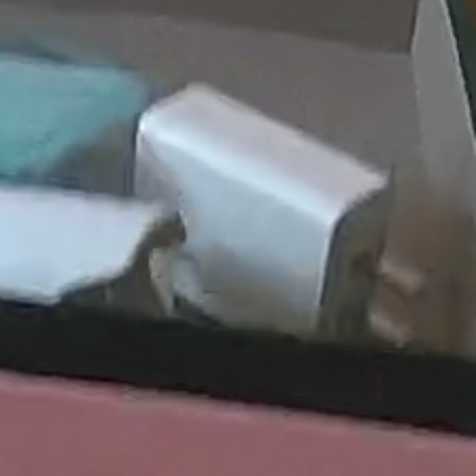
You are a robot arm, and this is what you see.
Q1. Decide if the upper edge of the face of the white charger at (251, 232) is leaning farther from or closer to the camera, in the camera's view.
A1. Closer to the camera

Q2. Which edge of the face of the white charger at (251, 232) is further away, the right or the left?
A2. The left edge

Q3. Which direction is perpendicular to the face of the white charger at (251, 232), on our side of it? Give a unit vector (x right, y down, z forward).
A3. [-0.56, 0.31, -0.77]

